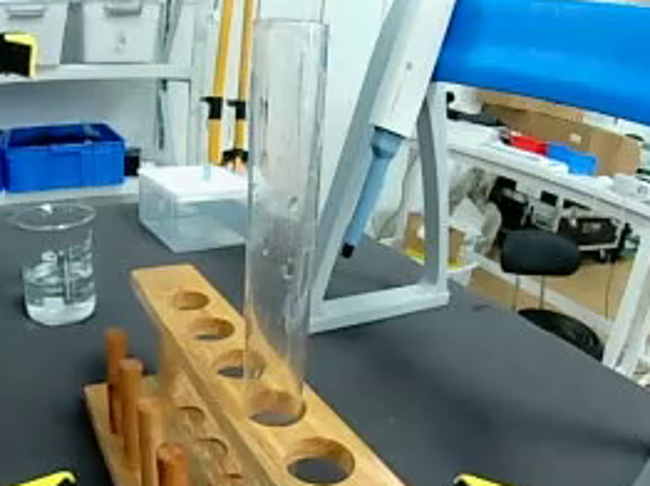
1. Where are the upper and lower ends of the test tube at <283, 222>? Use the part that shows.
<290, 20> and <276, 425>
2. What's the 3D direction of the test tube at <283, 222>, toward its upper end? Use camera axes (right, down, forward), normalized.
[0.06, -0.95, -0.31]
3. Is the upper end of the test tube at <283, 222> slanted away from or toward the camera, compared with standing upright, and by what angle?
1 degree away
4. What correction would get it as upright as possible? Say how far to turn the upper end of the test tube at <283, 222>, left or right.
turn it 3 degrees right
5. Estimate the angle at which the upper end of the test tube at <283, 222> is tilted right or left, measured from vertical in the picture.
2 degrees right
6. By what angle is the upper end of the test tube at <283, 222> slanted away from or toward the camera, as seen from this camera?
19 degrees toward
